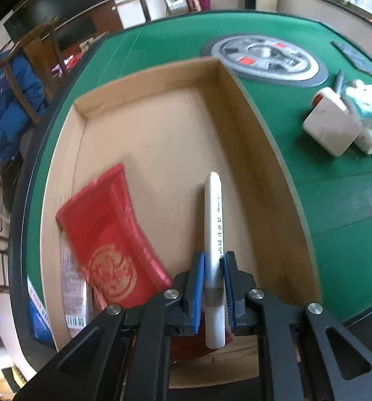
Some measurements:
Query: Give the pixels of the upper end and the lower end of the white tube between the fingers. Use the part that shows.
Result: (212, 172) and (215, 349)
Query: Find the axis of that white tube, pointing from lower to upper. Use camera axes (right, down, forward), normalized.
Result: (0.04, -0.93, 0.37)
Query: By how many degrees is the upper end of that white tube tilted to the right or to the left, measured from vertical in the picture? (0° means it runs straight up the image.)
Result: To the left by 1°.
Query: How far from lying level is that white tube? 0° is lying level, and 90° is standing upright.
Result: 1°.
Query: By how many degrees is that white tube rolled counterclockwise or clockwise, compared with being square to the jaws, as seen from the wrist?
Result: Counterclockwise by 1°.
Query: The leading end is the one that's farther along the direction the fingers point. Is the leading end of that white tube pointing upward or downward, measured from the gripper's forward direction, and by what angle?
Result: Upward by 55°.
